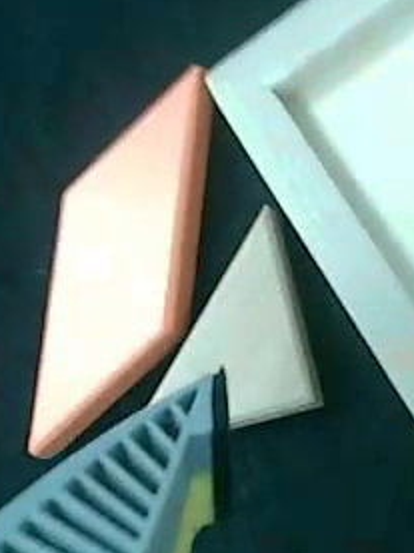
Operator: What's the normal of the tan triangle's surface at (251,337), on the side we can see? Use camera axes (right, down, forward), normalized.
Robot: [-0.34, -0.20, -0.92]
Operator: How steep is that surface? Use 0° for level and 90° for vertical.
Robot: 3°
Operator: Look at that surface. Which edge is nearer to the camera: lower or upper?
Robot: the lower edge
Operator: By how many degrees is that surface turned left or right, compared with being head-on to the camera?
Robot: 17° left
